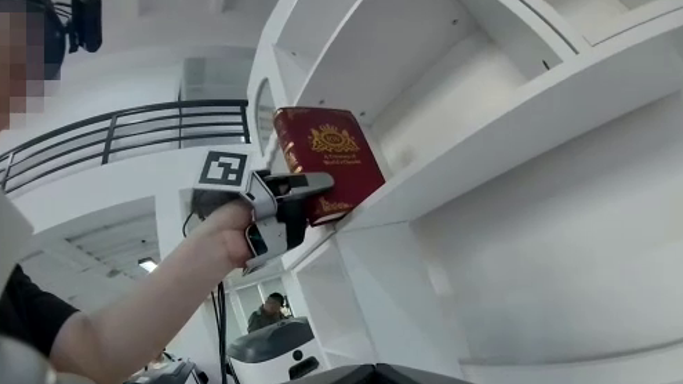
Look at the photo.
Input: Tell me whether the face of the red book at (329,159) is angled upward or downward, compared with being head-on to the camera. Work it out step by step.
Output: Normal (right, down, forward): x=0.35, y=-0.50, z=-0.79
Result: upward
